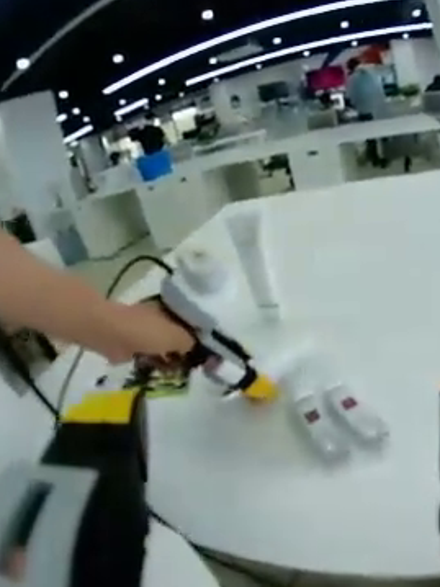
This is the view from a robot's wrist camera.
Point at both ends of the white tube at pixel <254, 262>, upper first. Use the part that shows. <241, 211> and <268, 313>
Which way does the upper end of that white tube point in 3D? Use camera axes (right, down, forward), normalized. x=-0.28, y=-0.87, z=-0.41
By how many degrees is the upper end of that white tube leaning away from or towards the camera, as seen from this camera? 21° towards
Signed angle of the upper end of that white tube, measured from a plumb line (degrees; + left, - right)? -2
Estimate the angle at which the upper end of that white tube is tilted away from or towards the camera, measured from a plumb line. 3° away
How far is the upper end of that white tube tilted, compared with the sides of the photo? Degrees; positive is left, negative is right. 15
